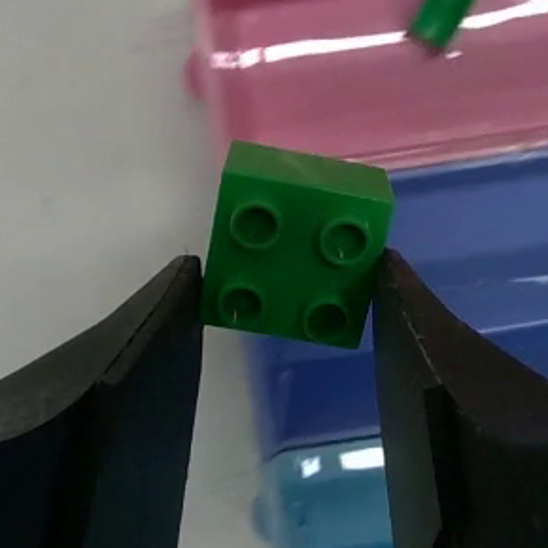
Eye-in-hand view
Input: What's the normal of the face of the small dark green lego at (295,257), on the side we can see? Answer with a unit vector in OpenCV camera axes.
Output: x=-0.05, y=0.24, z=-0.97
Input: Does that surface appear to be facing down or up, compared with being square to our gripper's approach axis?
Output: up
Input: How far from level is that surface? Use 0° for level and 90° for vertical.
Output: 4°
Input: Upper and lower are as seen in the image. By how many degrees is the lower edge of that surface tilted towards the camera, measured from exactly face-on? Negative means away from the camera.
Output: -13
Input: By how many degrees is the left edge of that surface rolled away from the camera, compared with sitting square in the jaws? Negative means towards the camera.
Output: -1
